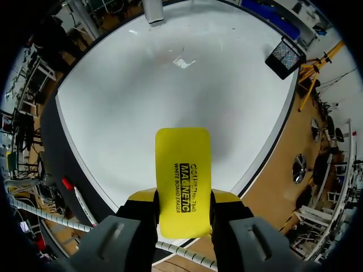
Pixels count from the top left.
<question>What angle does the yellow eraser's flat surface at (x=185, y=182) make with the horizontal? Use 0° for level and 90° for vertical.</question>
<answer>3°</answer>
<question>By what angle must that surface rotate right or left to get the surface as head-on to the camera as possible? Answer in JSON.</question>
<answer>{"turn": "left", "degrees": 2}</answer>
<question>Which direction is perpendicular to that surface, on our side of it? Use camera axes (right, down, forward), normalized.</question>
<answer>x=0.00, y=-0.20, z=-0.98</answer>
